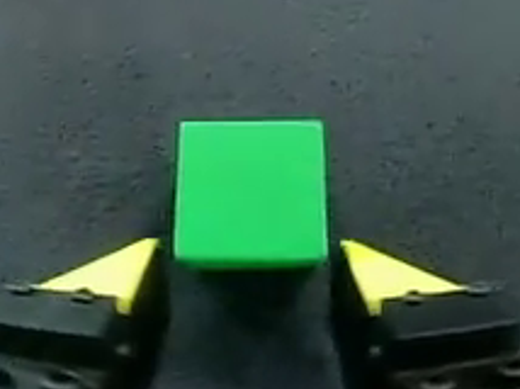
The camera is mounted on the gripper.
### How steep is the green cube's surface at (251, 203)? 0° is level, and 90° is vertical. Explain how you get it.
Normal (right, down, forward): x=-0.03, y=-0.18, z=-0.98
Up: x=-0.02, y=-0.20, z=-0.98
Result: 1 deg

